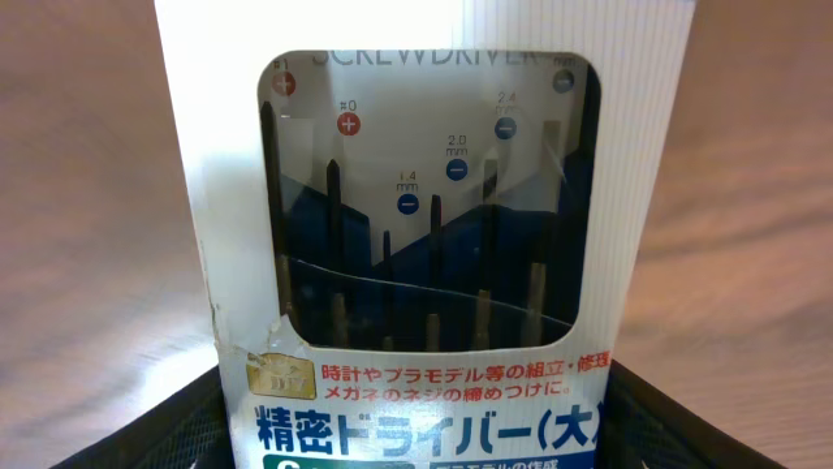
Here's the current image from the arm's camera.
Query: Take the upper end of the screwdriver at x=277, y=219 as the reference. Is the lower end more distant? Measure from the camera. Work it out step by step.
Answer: Ends: lower x=288, y=333; upper x=266, y=102
Axis, upper to lower (right, down, forward): x=0.00, y=0.96, z=0.27
Result: yep
